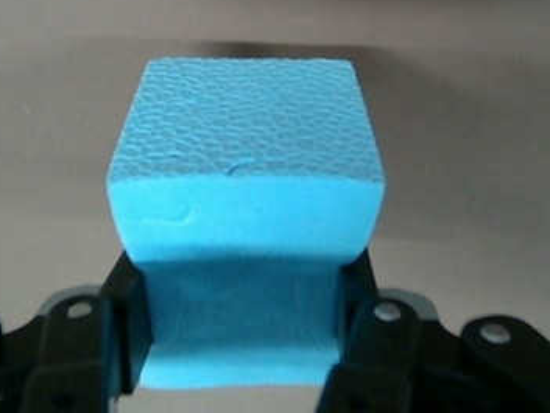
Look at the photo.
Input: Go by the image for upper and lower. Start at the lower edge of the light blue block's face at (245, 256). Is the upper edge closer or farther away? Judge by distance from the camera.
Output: closer
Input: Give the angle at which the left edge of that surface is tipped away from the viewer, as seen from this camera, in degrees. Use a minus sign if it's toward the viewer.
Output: 3
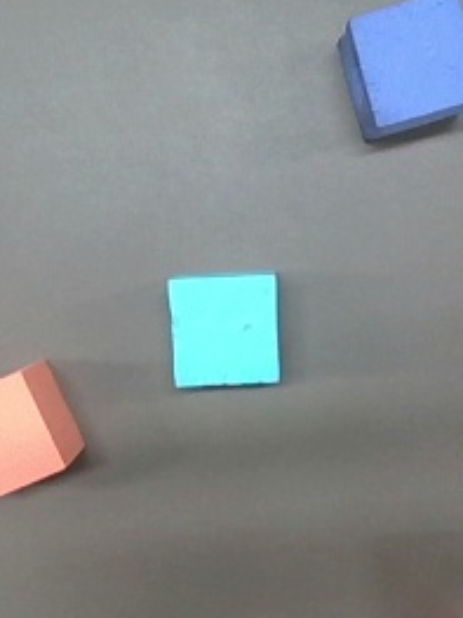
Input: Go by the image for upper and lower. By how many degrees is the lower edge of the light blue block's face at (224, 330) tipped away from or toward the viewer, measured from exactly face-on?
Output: 4 degrees away from the viewer
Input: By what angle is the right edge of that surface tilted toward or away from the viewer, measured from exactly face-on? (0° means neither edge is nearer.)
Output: 3 degrees away from the viewer
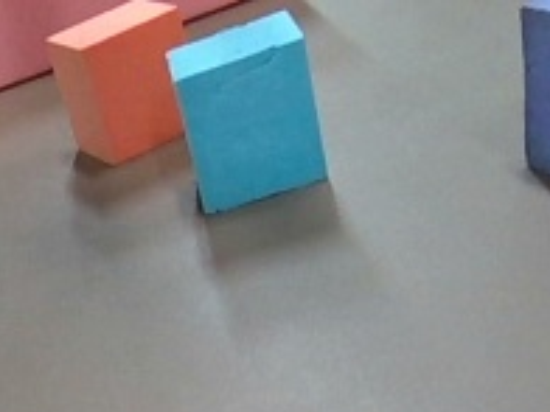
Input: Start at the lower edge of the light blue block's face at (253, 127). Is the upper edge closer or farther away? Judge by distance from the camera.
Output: closer
